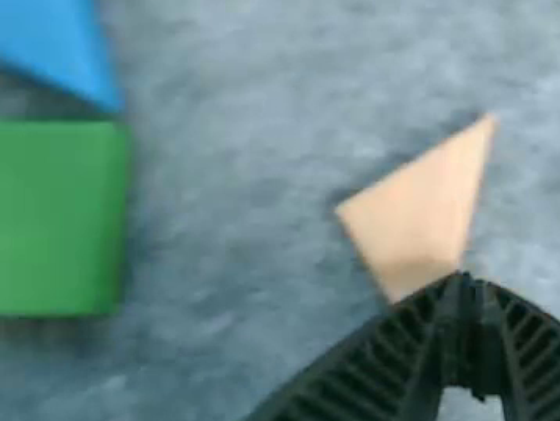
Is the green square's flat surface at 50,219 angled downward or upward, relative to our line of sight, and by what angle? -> 6° upward
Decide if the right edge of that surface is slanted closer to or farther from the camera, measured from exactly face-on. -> closer to the camera
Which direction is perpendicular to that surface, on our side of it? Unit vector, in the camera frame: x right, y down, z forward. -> (-0.28, -0.10, -0.96)
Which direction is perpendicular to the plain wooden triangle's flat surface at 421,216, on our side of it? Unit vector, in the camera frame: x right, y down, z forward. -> (-0.24, -0.07, -0.97)
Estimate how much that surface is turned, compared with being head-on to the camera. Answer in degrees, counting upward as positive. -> 3
